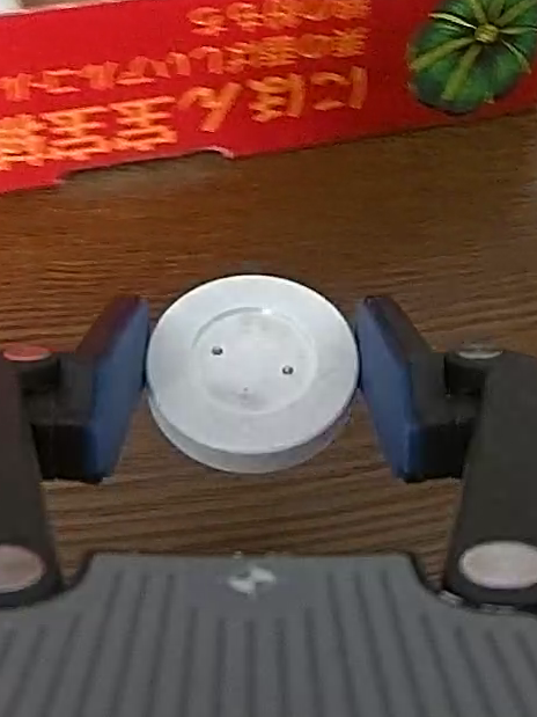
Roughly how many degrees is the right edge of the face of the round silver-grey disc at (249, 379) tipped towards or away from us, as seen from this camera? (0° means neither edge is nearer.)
2° towards us.
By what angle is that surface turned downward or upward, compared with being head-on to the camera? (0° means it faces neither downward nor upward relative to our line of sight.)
26° upward.
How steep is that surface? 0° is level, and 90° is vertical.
12°.
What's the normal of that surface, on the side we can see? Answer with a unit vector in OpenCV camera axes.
[-0.01, -0.46, -0.89]
